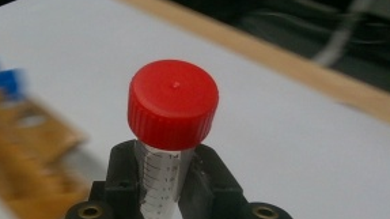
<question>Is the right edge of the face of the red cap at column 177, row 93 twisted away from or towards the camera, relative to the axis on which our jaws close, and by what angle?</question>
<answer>Towards by 9°</answer>
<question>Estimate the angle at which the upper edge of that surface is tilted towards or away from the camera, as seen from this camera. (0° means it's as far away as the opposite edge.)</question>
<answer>Away by 40°</answer>
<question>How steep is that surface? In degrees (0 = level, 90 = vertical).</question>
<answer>14°</answer>
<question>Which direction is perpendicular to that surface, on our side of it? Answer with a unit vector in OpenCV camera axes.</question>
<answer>x=0.03, y=-0.60, z=-0.80</answer>
